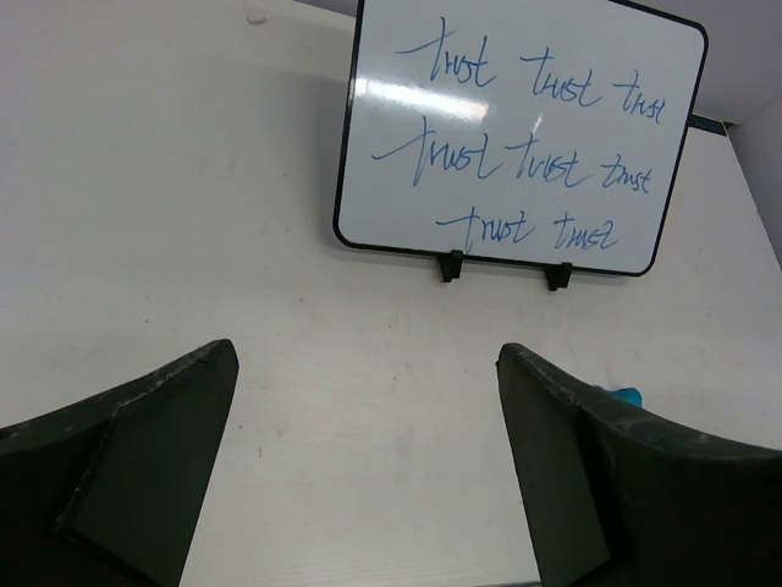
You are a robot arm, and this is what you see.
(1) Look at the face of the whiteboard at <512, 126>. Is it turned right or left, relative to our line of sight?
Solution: Right
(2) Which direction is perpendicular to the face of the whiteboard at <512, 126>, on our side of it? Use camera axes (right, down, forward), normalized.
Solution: [0.30, 0.24, -0.92]
